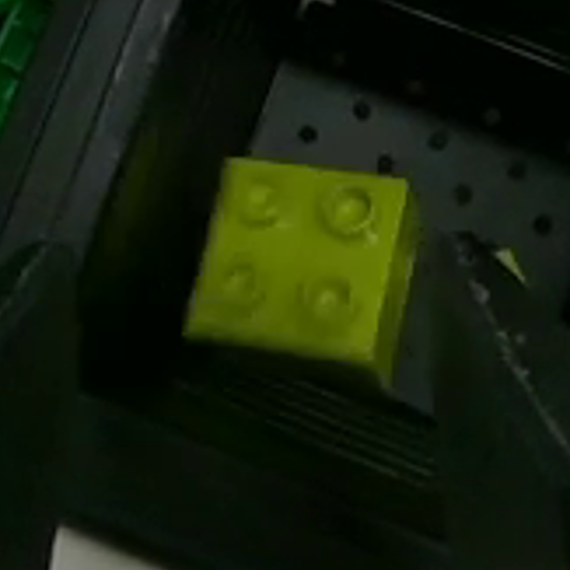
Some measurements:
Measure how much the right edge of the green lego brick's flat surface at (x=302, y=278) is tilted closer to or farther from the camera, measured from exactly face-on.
Closer by 7 deg
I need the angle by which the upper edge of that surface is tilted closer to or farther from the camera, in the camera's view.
Farther by 5 deg
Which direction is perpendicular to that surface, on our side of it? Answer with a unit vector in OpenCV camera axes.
[-0.14, -0.08, -0.99]
